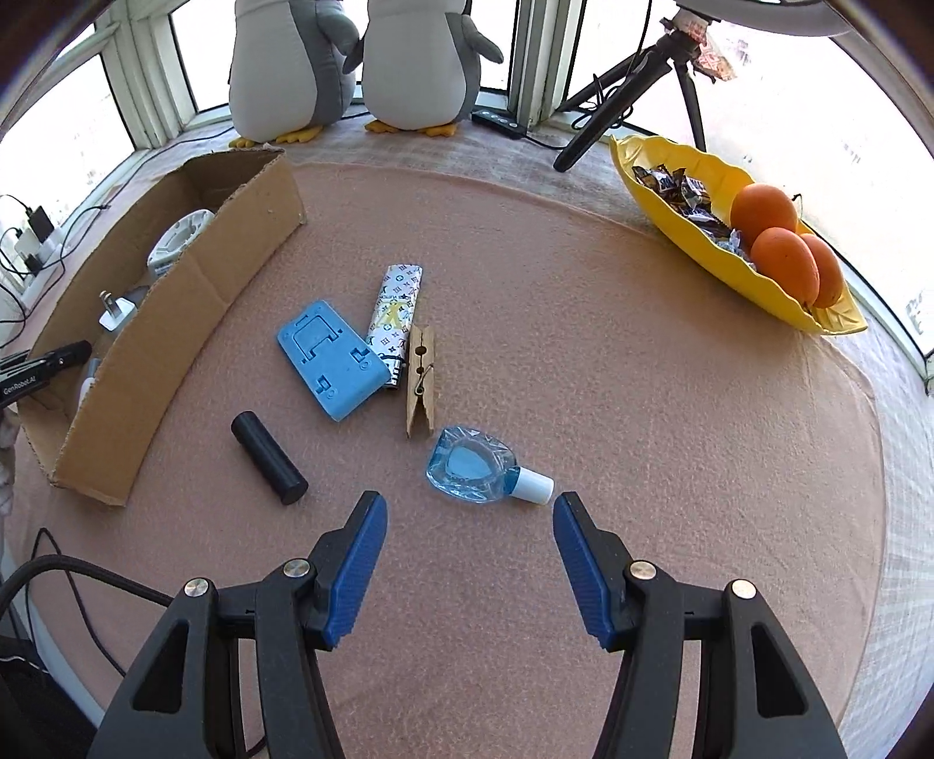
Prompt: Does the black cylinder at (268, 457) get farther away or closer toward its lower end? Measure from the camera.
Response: closer

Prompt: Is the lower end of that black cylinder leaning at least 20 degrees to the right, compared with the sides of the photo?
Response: yep

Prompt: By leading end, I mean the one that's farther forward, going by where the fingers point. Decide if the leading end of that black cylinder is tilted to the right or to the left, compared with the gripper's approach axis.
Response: left

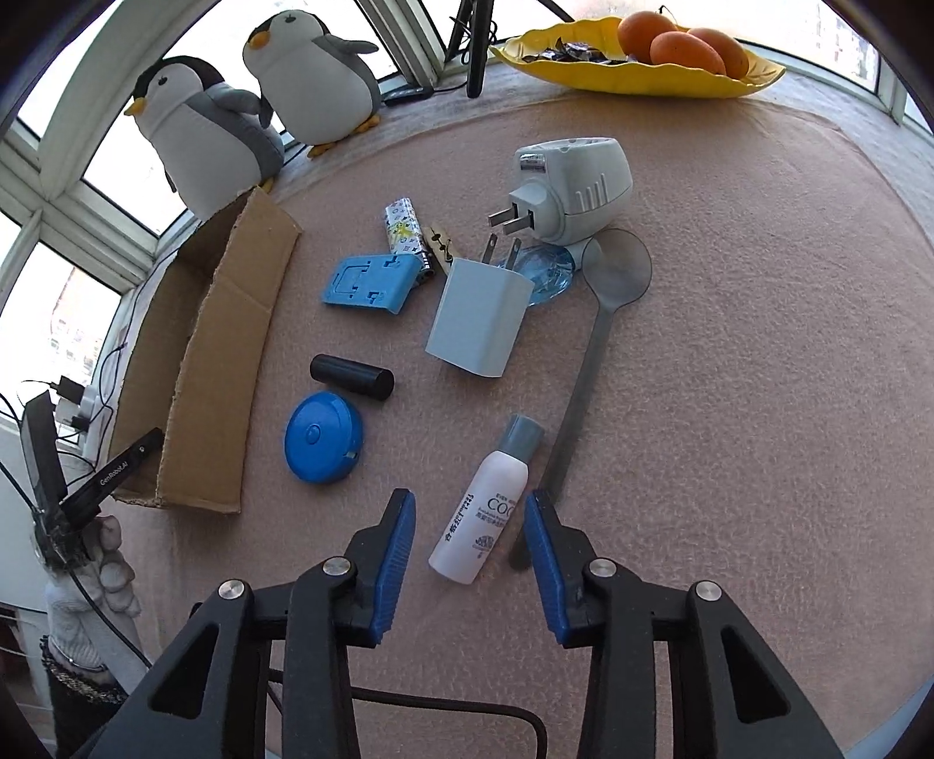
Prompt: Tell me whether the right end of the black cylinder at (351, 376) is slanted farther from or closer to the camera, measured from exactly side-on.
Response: closer

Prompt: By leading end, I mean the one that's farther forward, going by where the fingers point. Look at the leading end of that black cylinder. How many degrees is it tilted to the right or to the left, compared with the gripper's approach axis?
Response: 65 degrees left

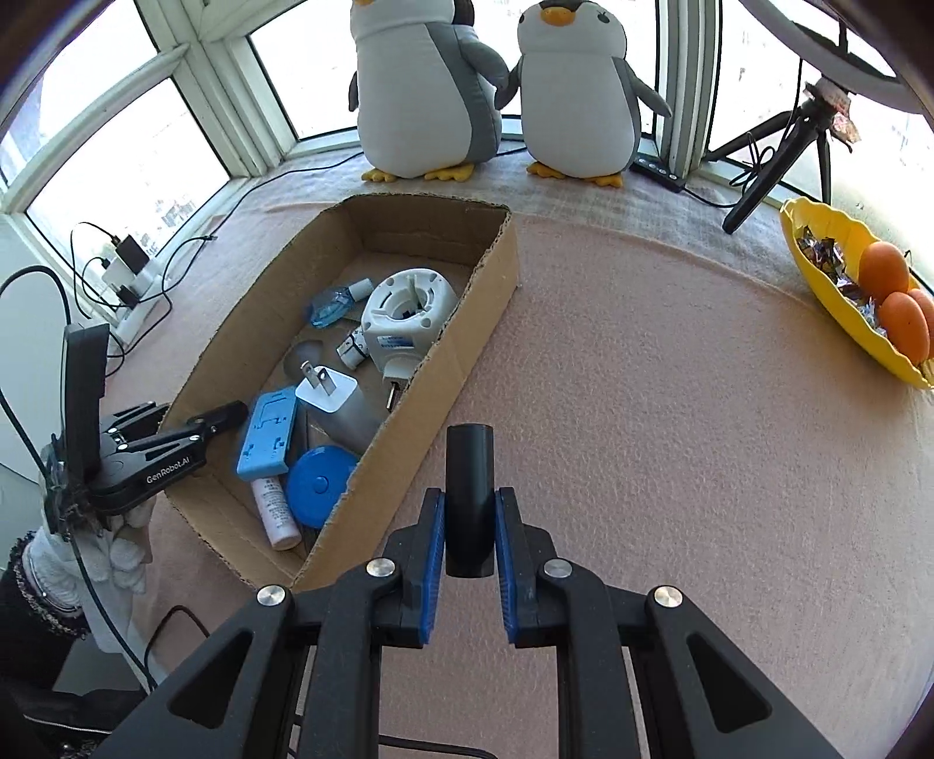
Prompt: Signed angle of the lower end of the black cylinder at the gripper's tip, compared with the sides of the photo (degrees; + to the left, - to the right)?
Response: 0

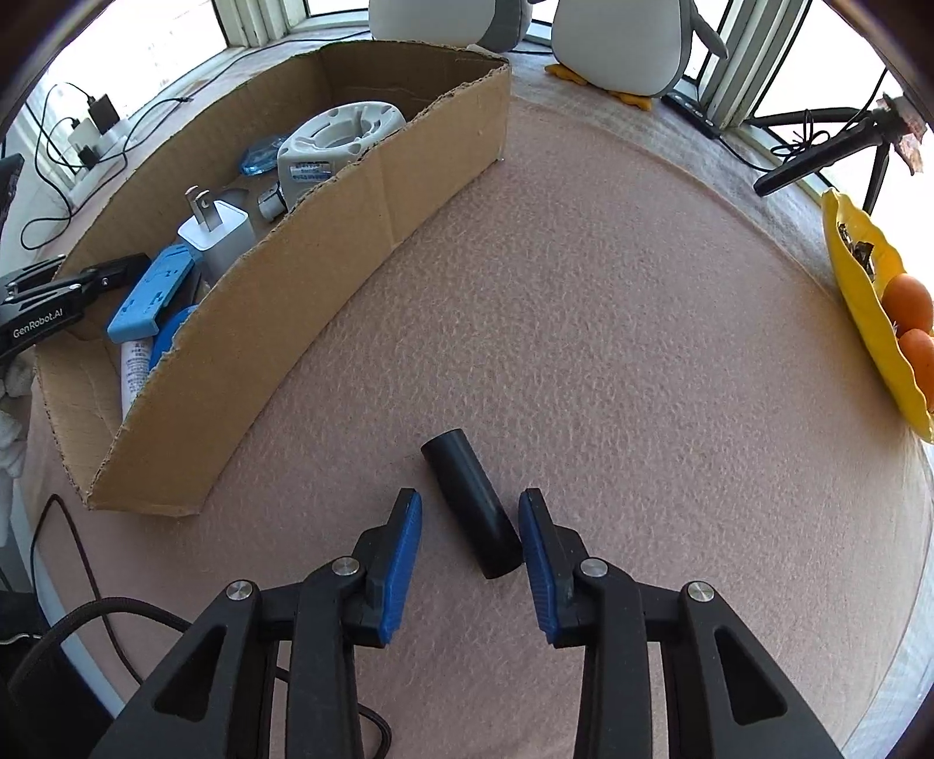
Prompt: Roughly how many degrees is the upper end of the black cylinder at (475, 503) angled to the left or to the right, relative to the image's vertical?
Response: 27 degrees left

